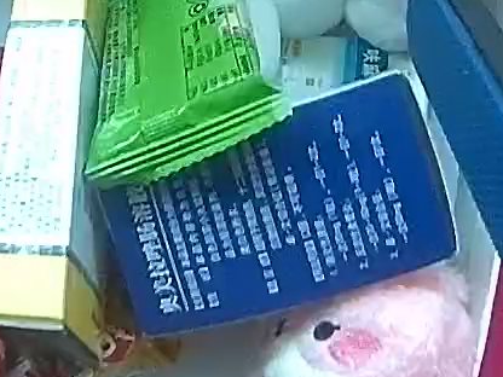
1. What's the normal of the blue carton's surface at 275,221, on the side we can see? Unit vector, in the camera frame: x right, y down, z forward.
x=-0.10, y=0.16, z=-0.98
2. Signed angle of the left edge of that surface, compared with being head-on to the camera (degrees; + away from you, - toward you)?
4
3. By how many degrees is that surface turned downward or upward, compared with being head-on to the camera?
Down by 12 degrees
